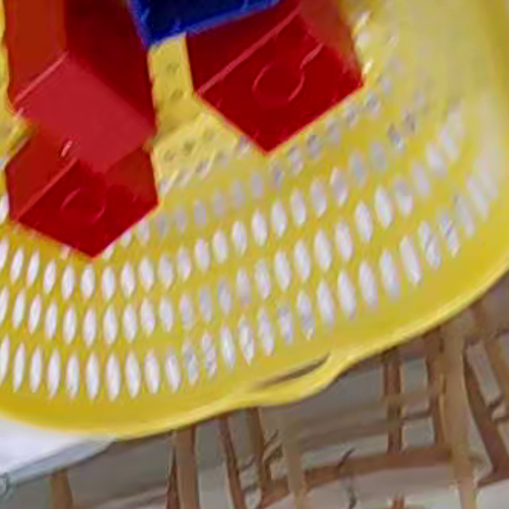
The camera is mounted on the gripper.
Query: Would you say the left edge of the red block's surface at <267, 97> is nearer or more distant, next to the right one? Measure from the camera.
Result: nearer
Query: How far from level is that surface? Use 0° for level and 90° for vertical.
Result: 3 deg
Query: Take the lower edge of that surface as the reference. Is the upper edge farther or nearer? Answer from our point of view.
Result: nearer
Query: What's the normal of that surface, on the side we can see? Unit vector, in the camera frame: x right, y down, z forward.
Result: (0.21, 0.78, -0.59)
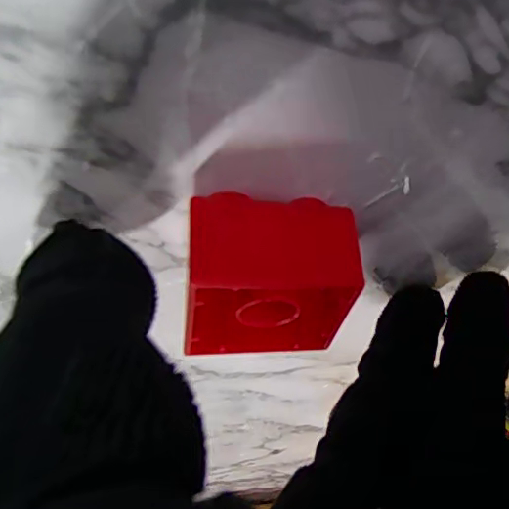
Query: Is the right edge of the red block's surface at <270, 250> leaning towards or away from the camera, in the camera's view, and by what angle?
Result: 10 deg away from the camera
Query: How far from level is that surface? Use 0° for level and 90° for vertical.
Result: 87 deg
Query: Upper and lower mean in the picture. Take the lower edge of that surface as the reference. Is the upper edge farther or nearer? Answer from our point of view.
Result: farther
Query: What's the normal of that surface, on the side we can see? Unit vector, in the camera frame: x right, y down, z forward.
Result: (0.12, -0.57, -0.81)
